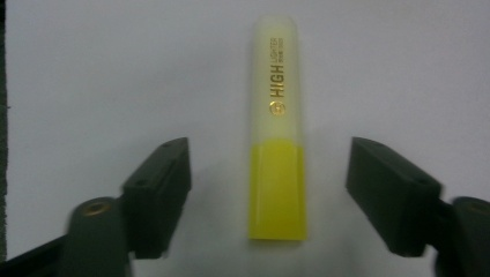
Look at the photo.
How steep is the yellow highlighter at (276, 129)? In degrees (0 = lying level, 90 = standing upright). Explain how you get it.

Ends: upper (278, 15); lower (275, 239)
Axis, lower to upper (right, down, forward): (0.06, -0.94, 0.34)
Up: (0.00, -0.37, -0.93)
Result: 2 degrees

